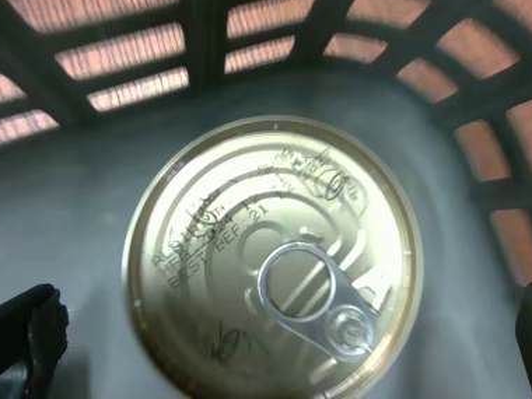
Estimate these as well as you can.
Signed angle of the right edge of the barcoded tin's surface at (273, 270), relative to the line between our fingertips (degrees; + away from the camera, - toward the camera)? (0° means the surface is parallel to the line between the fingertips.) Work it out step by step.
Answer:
Normal (right, down, forward): x=0.14, y=-0.05, z=-0.99
Line between the fingertips: x=1.00, y=0.01, z=-0.05
Result: 11
